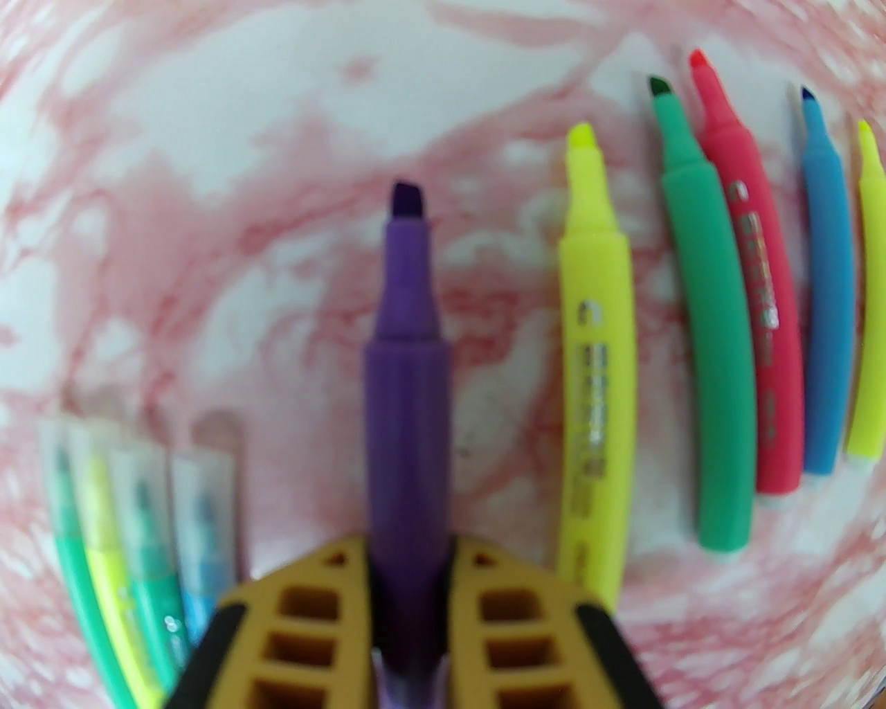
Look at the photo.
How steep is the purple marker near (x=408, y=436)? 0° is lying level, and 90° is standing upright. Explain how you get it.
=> Ends: upper (x=404, y=180); lower (x=413, y=681)
Axis, lower to upper (right, down, forward): [-0.01, -1.00, -0.05]
Up: [0.01, 0.05, -1.00]
Result: 0°
